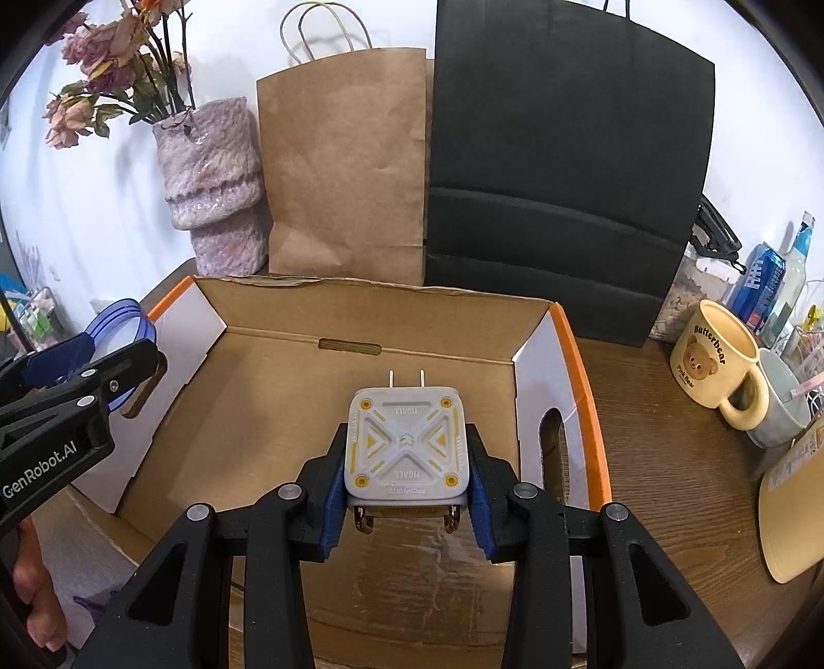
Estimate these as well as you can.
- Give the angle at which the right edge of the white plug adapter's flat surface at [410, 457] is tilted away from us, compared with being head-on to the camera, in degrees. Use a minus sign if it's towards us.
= -1
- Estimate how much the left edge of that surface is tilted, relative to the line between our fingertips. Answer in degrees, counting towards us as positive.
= -2
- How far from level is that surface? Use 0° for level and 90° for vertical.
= 8°.
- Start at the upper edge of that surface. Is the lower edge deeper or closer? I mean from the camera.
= Closer.
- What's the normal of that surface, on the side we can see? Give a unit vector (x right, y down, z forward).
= x=-0.02, y=-0.65, z=-0.76
